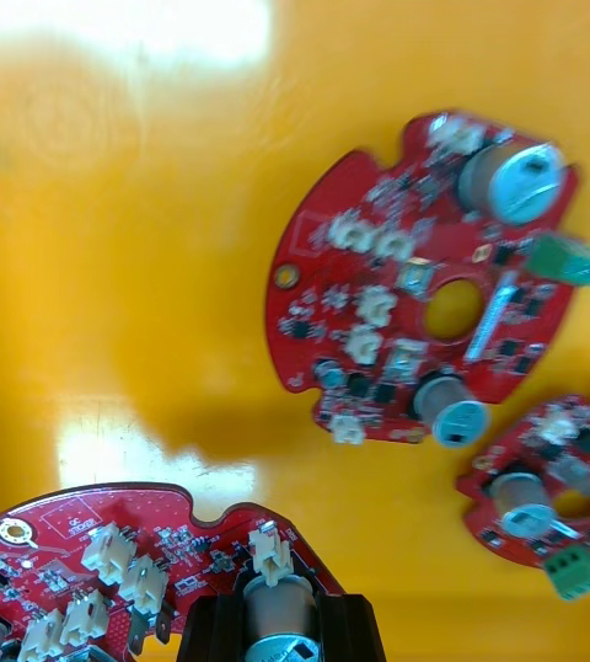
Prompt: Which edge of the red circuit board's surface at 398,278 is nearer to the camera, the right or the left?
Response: left

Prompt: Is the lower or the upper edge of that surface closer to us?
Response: upper

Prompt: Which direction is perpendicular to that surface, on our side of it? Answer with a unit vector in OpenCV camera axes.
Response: [0.17, 0.39, -0.90]

